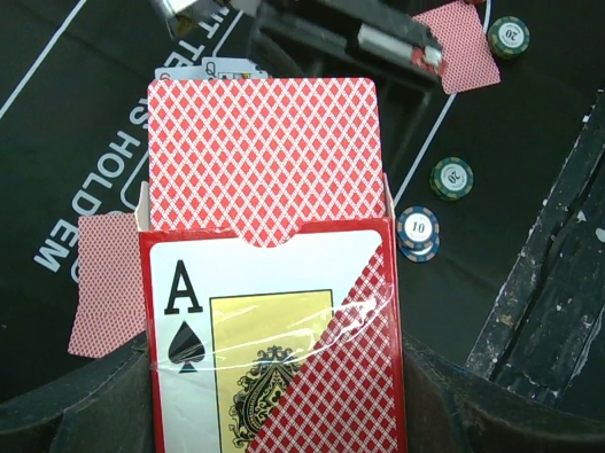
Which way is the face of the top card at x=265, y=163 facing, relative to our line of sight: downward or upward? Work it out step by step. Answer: Normal (right, down, forward): (0.11, -0.26, -0.96)
Result: up
